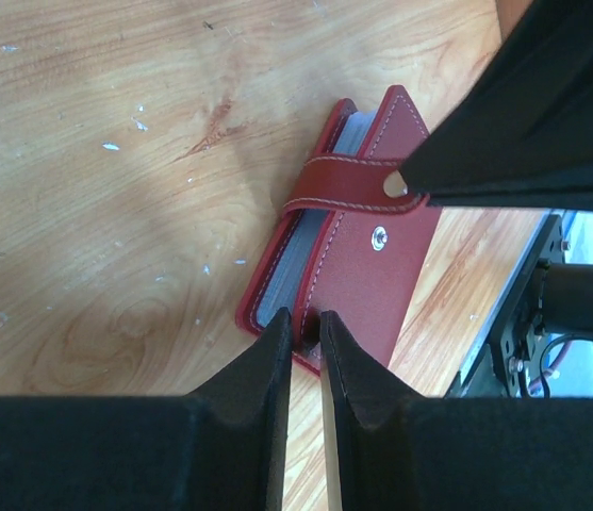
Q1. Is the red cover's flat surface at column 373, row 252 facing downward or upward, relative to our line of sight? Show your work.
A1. Normal (right, down, forward): (0.75, 0.11, -0.65)
Result: Downward

